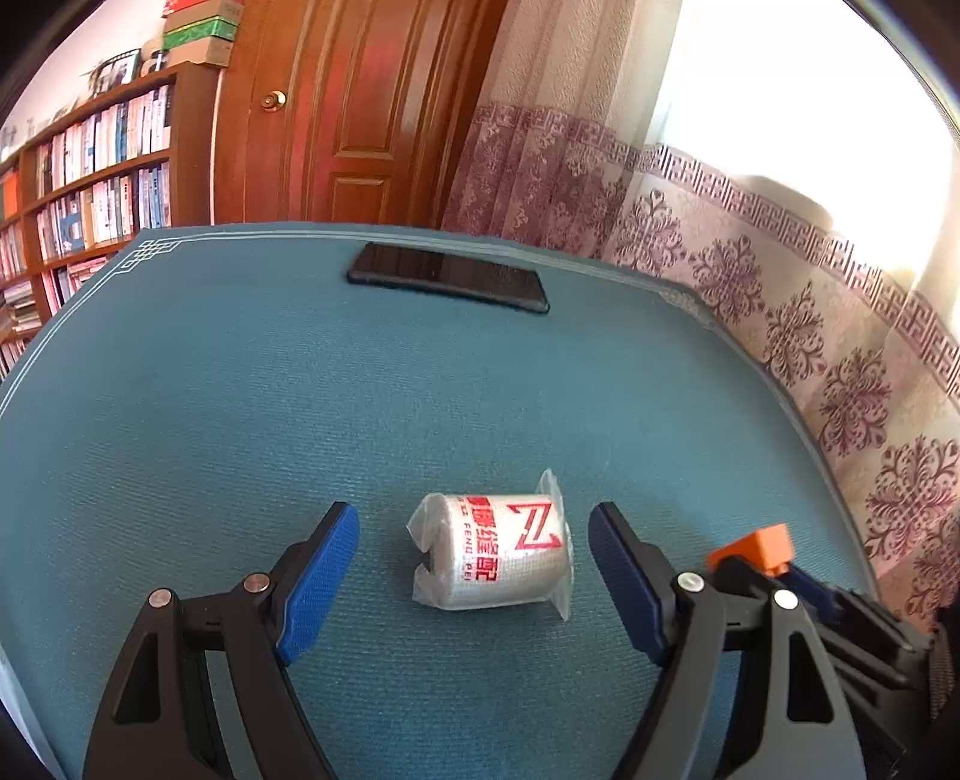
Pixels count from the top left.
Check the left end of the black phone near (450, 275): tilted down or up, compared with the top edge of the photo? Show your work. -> Ends: left (348, 260); right (552, 297)
Result: up
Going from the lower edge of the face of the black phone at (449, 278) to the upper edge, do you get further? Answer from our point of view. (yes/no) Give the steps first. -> Normal (right, down, forward): [0.23, -0.72, -0.66]
Result: yes
